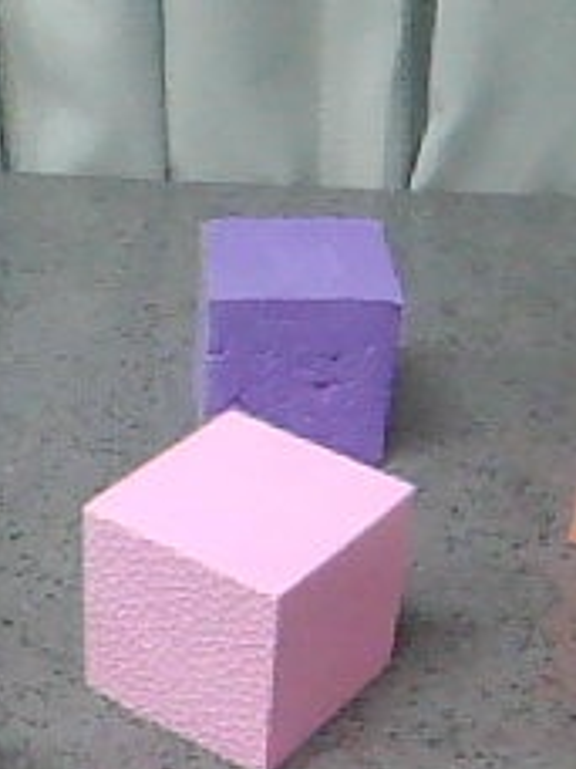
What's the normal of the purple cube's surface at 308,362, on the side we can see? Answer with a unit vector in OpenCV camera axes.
x=0.10, y=0.51, z=-0.85
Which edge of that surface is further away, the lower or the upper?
Lower
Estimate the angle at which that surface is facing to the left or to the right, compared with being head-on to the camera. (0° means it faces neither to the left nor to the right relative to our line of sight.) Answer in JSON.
{"direction": "right", "degrees": 7}
